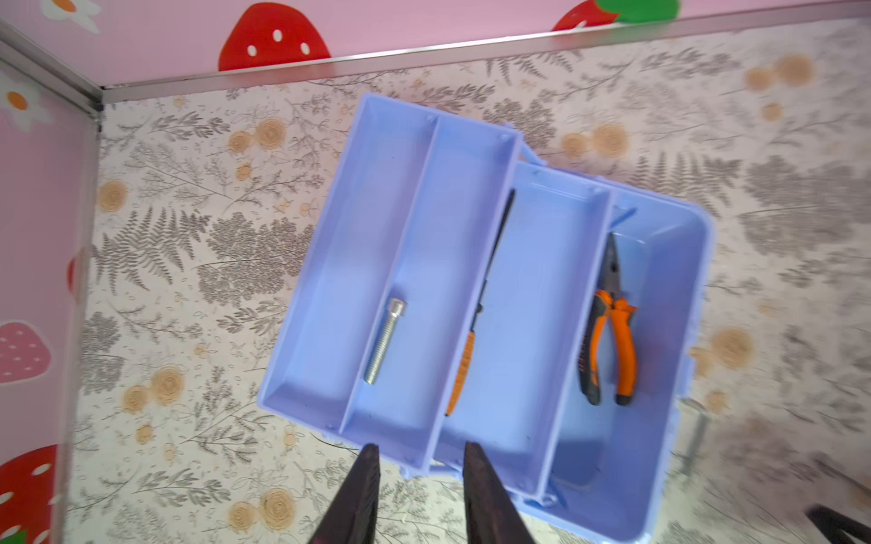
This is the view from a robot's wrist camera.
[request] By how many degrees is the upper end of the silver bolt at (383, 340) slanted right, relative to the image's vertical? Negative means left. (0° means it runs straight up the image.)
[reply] 21
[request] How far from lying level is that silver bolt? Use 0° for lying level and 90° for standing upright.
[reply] 4°
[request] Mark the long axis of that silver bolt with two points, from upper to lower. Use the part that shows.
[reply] (399, 299) and (367, 383)
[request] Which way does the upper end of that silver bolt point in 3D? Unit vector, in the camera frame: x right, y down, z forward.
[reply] (0.37, -0.92, 0.09)
